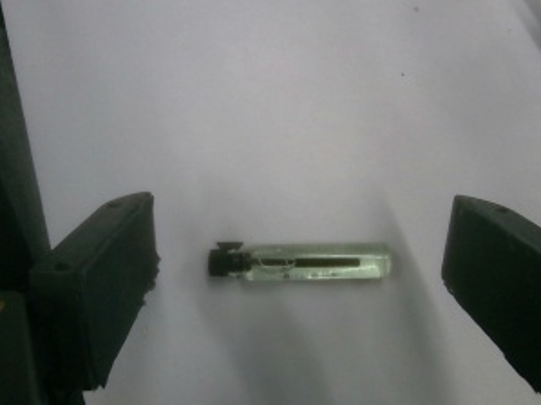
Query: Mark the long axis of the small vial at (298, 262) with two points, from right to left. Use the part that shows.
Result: (390, 262) and (208, 261)
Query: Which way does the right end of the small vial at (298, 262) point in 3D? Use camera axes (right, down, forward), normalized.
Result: x=1.00, y=0.00, z=0.03
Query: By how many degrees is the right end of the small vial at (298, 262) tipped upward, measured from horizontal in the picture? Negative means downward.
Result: 0
